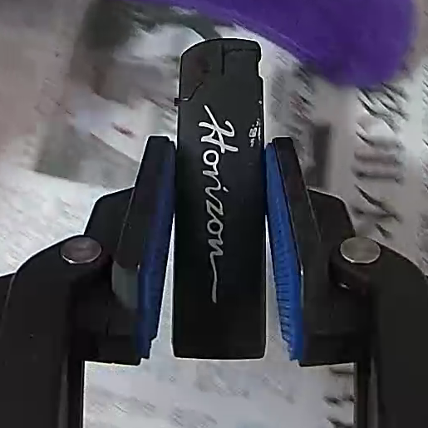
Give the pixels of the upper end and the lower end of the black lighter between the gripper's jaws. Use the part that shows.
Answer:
(224, 39) and (217, 358)
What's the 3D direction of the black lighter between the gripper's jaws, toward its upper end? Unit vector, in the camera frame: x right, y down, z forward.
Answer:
[0.03, -1.00, 0.06]
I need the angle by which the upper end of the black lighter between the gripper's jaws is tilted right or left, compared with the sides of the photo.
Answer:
1 degree right
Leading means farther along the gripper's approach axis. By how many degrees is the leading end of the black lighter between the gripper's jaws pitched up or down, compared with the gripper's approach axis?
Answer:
50 degrees up
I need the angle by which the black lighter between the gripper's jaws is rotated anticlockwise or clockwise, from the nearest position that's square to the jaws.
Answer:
2 degrees clockwise
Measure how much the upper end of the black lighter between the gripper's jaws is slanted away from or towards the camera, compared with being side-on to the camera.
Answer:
6 degrees away from the camera
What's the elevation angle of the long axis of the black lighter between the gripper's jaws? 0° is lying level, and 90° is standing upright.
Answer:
7 degrees
